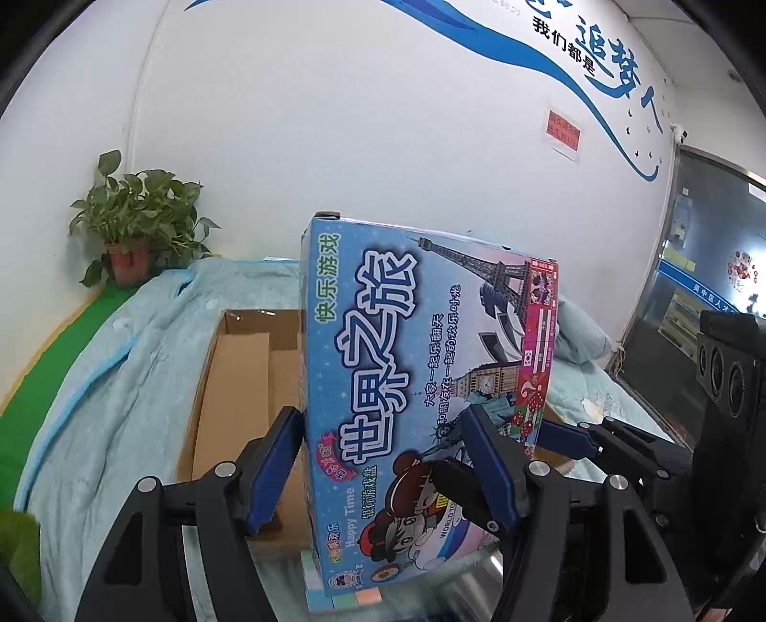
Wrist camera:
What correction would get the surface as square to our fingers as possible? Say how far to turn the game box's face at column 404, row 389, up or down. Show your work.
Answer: Normal (right, down, forward): [0.38, 0.07, -0.92]
Fingers: [-0.01, -0.19, 0.98]
Result: turn it down by 7°
